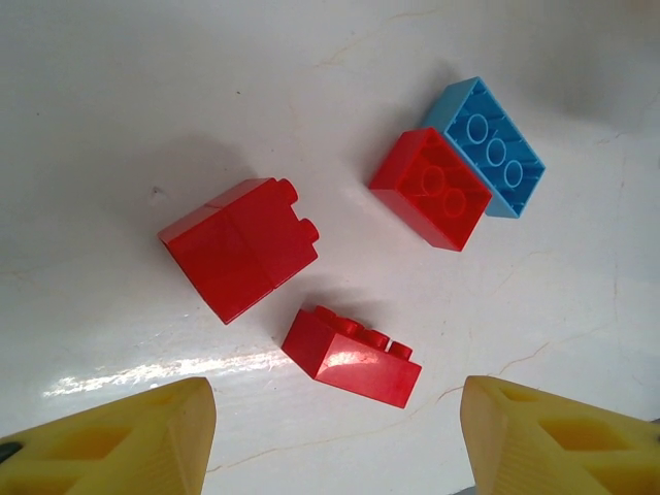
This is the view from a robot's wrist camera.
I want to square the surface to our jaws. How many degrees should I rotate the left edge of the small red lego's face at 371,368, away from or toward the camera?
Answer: turn it 28 degrees away from the camera
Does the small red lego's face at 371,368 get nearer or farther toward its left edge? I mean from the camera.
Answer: nearer
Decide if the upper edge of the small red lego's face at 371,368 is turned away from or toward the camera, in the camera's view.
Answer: toward
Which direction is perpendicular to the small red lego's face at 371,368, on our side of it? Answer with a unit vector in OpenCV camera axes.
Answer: x=0.46, y=0.14, z=-0.88
